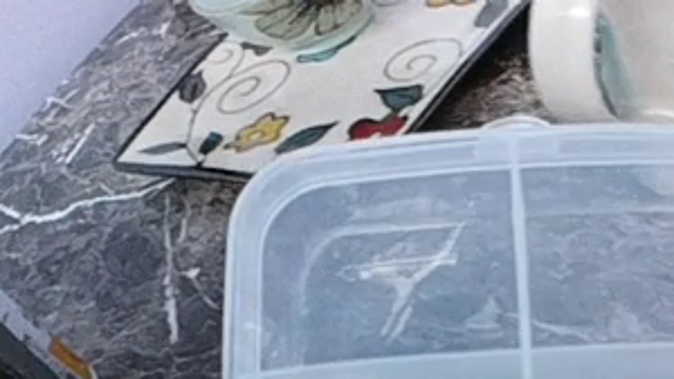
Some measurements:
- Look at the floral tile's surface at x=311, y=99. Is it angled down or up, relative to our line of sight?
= up
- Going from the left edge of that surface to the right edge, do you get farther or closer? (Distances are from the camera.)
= closer
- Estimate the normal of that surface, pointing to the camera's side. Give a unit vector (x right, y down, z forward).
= (-0.42, -0.70, -0.58)
